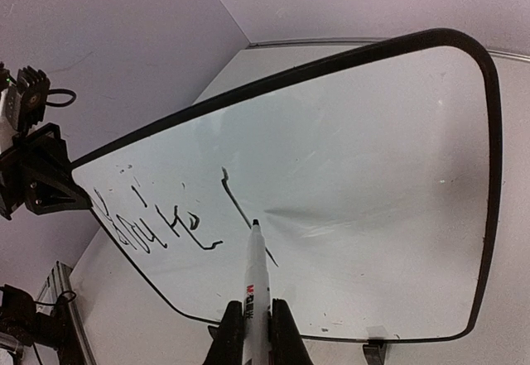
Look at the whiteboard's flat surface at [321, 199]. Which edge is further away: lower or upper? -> Lower.
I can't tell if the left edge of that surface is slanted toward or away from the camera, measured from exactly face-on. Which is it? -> Away.
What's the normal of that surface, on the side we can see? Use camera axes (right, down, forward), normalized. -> x=-0.36, y=0.58, z=-0.73
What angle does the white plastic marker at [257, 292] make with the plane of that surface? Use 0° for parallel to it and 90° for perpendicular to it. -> 62 deg.
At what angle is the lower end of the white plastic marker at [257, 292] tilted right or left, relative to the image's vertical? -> Right by 1 deg.
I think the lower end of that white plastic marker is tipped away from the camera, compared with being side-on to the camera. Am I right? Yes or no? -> No.
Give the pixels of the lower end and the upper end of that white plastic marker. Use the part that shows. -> [259, 364] and [256, 219]
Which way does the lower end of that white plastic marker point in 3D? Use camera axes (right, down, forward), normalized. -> x=0.04, y=0.37, z=-0.93
